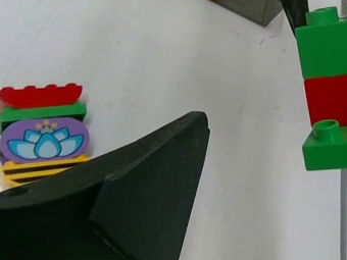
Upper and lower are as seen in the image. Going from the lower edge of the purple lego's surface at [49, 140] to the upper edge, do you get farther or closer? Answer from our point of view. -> Farther.
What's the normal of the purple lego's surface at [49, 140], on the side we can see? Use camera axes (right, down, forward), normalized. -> [0.29, -0.36, -0.89]
